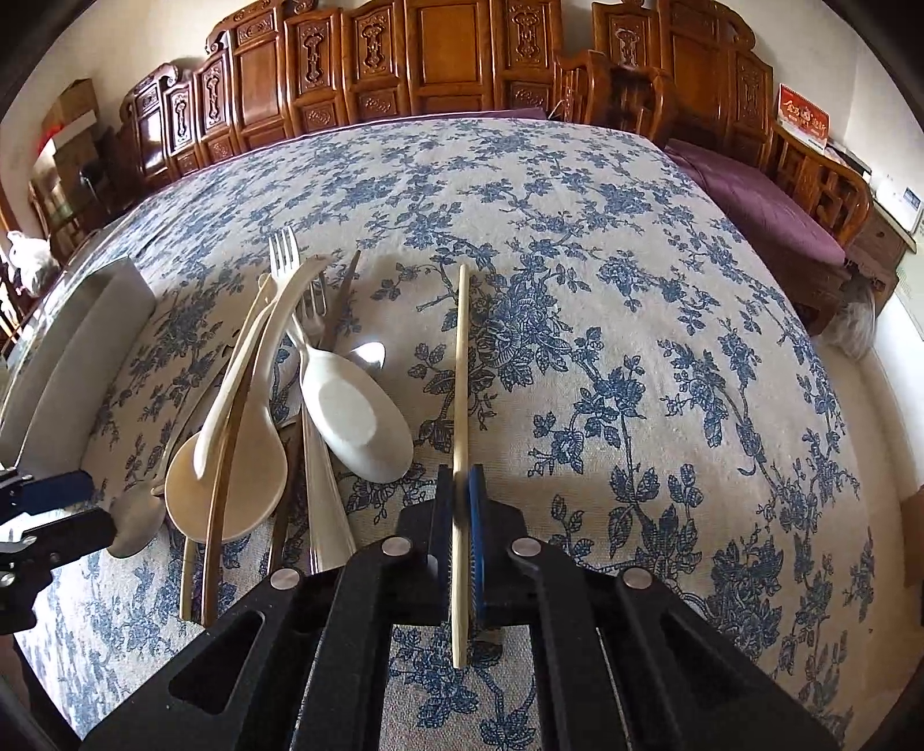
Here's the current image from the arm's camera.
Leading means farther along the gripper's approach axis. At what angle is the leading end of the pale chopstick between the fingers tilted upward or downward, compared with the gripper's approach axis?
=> Up by 40°.
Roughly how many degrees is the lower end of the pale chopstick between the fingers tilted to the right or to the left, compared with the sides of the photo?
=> 0°.
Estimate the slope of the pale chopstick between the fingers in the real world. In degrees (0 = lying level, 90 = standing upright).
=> 1°.
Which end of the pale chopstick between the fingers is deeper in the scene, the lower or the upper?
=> Upper.
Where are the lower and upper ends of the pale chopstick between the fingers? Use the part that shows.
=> (459, 668) and (462, 264)
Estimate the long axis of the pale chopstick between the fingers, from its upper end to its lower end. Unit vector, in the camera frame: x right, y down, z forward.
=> x=0.00, y=0.80, z=-0.60
